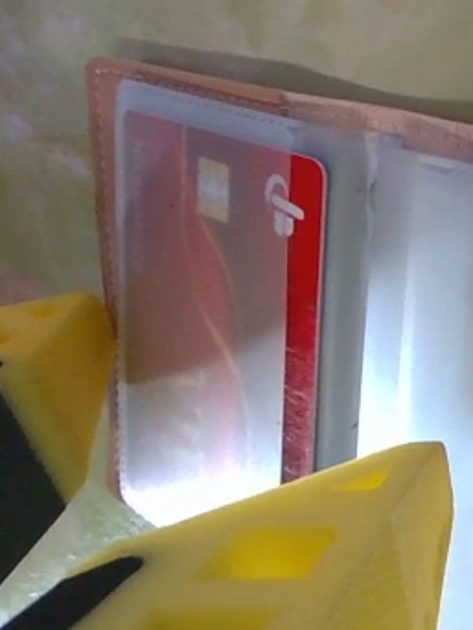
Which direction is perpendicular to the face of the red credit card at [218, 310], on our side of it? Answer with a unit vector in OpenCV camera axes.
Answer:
[-0.79, 0.26, -0.55]
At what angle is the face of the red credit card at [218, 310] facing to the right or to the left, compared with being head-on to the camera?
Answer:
Left by 56 deg.
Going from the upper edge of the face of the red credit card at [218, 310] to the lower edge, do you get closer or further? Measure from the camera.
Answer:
Further.
